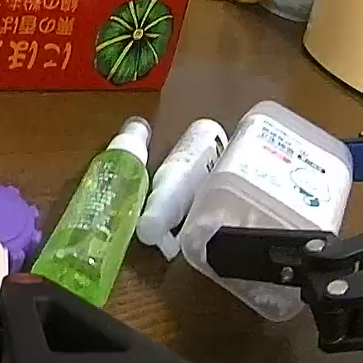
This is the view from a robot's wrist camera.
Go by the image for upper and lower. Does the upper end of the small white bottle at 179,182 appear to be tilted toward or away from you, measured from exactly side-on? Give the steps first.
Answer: Ends: upper 210,118; lower 144,244
Axis, lower to upper (right, down, forward): [0.31, -0.55, 0.77]
Result: Away from me.
